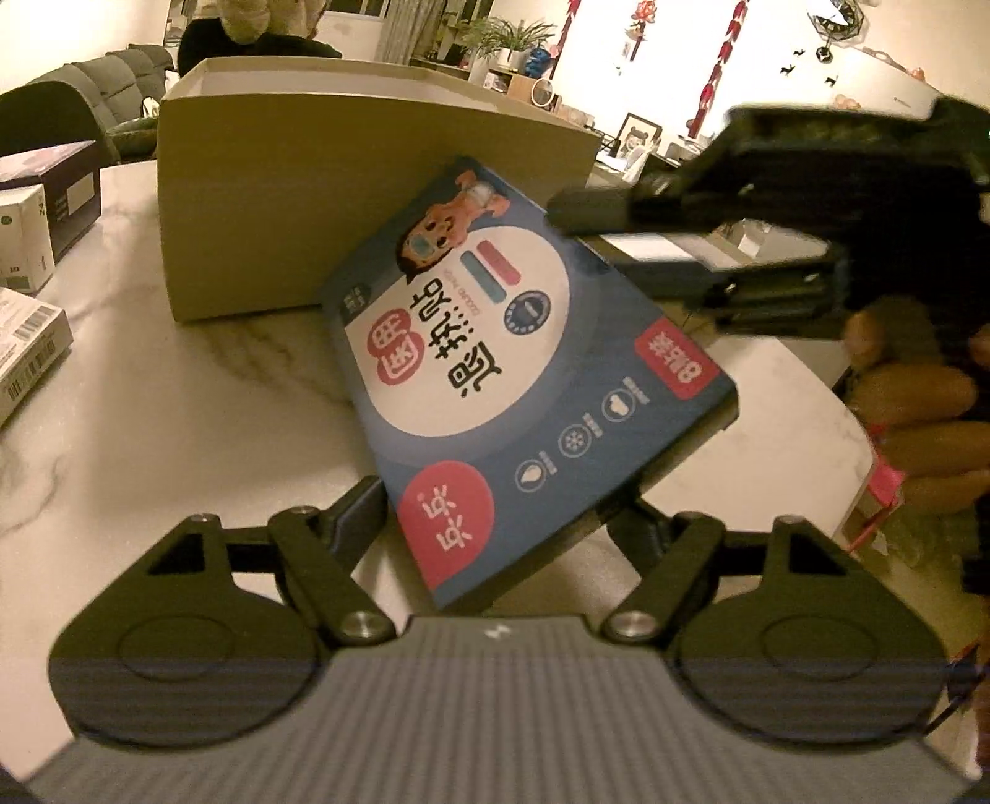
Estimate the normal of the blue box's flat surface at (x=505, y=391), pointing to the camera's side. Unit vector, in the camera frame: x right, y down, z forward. [-0.48, -0.34, -0.81]
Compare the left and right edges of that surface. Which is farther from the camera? left
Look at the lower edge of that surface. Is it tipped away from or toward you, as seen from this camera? toward
